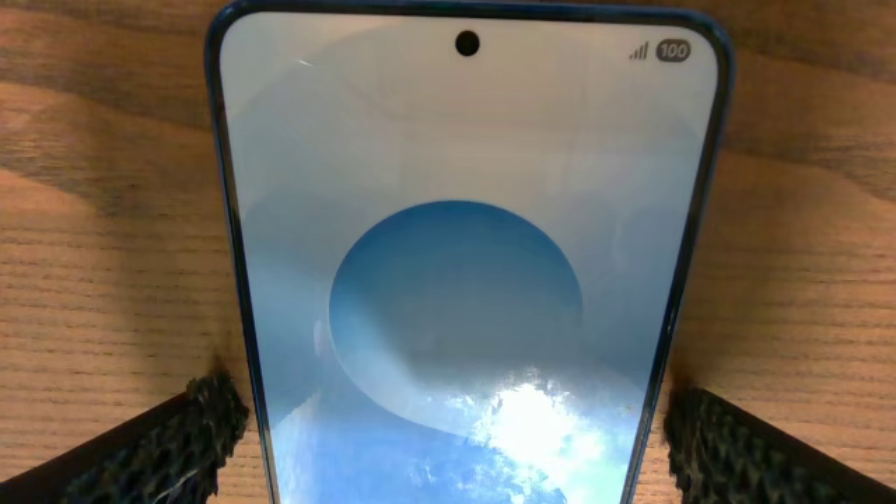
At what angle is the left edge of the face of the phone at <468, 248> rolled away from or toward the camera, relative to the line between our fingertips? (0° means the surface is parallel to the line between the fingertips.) 0 degrees
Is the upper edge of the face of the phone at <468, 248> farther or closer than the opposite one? closer
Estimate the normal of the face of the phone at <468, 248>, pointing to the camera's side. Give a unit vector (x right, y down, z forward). (-0.02, 0.36, -0.93)
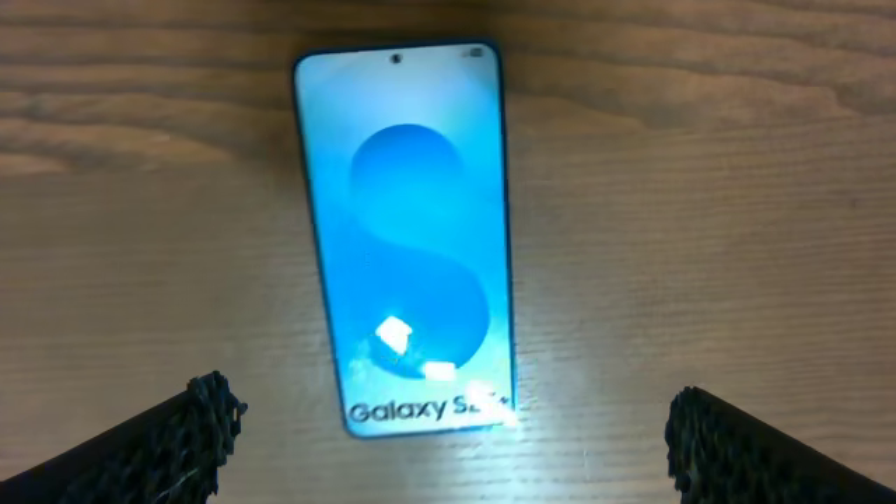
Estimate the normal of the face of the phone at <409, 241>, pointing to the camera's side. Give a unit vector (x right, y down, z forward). (0.05, 0.25, -0.97)
